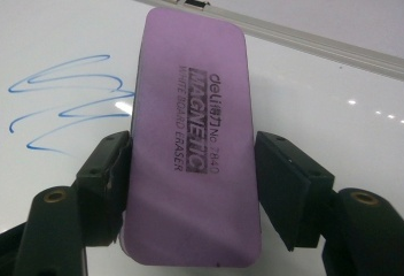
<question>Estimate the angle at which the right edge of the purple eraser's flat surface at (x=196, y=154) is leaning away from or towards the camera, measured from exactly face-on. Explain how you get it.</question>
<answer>Normal (right, down, forward): [0.26, -0.32, -0.91]
Result: Away by 14°</answer>
